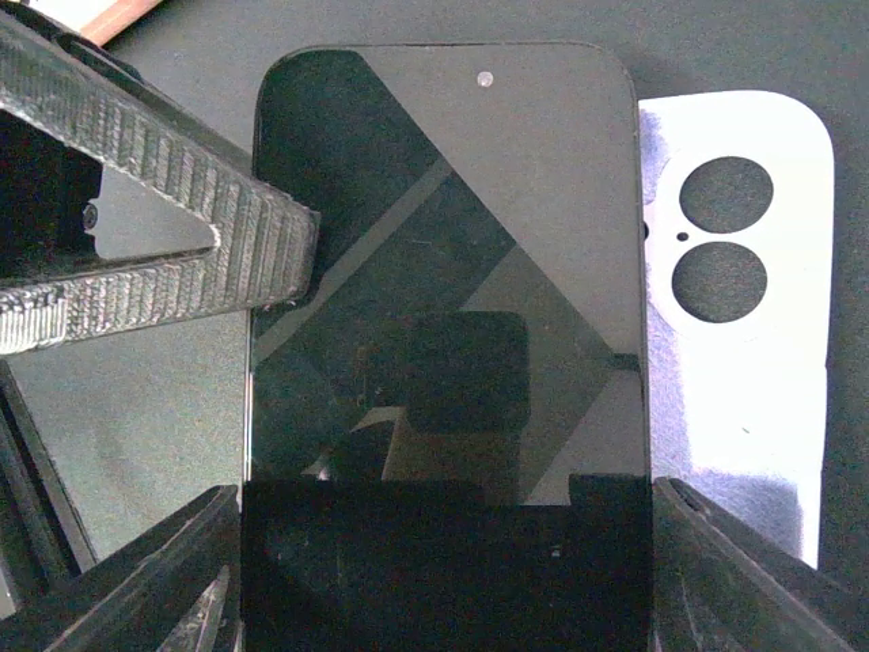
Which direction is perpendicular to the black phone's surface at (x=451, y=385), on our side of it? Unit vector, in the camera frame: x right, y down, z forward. (-0.07, -0.13, -0.99)
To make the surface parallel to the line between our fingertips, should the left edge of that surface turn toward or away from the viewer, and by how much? Turn it 3 deg toward the viewer
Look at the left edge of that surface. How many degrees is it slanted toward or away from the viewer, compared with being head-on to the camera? 2 deg away from the viewer
